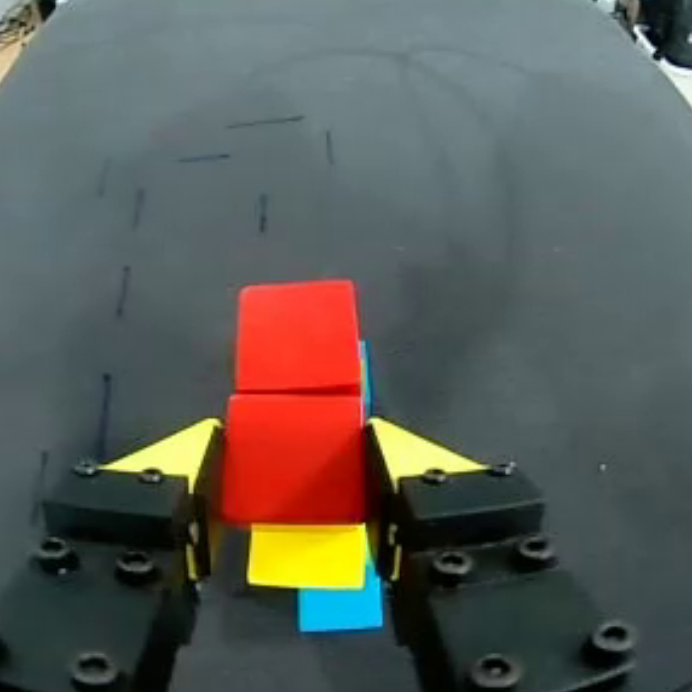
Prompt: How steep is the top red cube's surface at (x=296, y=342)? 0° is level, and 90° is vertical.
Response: 1 degree.

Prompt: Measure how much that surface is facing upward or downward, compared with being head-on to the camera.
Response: 27 degrees up.

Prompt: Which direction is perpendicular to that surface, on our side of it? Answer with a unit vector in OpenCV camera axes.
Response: x=-0.02, y=-0.45, z=-0.90

